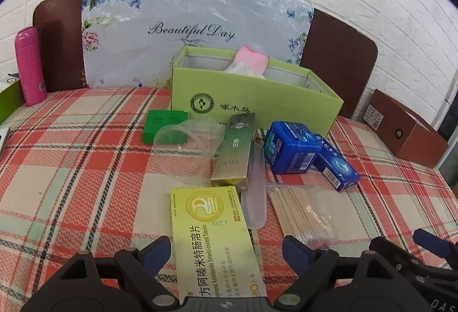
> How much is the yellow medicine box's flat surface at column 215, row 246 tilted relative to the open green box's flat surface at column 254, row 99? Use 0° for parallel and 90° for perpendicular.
87 deg
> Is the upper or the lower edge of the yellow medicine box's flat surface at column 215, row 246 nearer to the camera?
lower
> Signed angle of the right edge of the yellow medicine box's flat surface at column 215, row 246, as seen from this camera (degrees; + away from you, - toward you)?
6
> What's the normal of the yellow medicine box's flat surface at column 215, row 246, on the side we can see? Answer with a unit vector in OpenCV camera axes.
[0.15, -0.76, -0.63]
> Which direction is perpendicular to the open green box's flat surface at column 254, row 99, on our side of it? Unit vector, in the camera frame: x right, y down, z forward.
[0.05, 0.67, -0.74]
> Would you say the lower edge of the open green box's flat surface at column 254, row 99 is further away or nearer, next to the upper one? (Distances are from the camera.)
further away
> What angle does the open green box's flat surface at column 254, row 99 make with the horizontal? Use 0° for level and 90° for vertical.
88 deg
